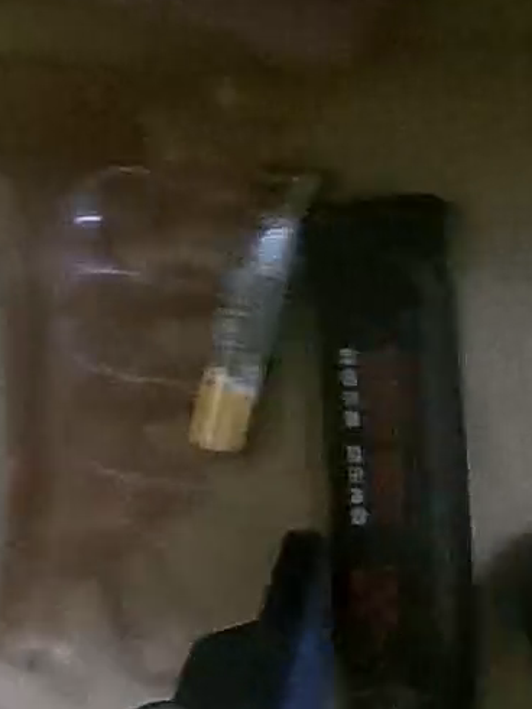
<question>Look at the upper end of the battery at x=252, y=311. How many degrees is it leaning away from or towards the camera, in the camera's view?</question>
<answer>4 degrees towards the camera</answer>
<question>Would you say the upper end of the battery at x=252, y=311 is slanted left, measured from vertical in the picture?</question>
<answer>Nope</answer>
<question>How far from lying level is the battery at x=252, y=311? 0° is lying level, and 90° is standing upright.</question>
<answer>1 degree</answer>
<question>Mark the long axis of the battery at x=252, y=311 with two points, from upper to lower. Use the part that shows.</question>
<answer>x=296, y=170 and x=212, y=453</answer>
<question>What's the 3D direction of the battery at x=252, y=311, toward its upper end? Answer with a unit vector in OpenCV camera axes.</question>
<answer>(0.28, -0.95, -0.10)</answer>
